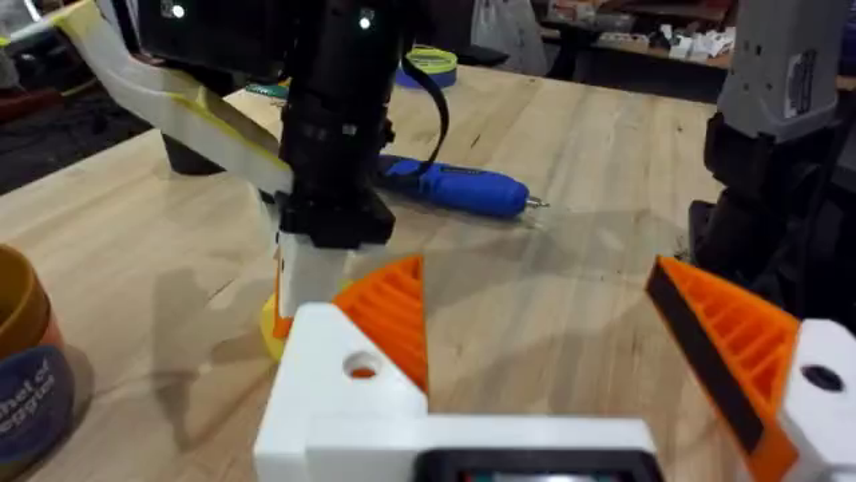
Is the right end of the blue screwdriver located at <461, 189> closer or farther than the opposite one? Closer
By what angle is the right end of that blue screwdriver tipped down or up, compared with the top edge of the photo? Down by 12 degrees
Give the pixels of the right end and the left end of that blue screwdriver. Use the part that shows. <547, 207> and <377, 172>
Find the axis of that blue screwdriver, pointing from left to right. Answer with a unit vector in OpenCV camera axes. (0.93, 0.23, -0.29)
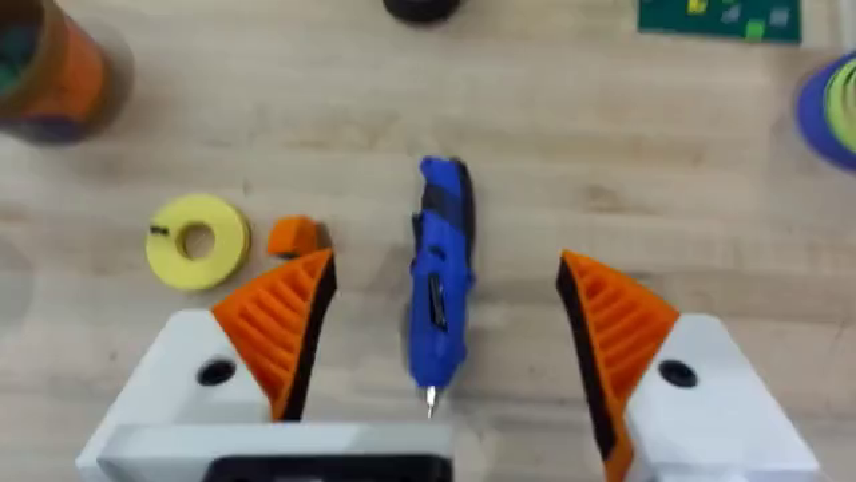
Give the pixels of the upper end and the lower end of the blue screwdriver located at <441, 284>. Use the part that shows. <452, 158> and <429, 416>
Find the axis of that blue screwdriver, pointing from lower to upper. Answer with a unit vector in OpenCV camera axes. (0.09, -0.98, 0.19)
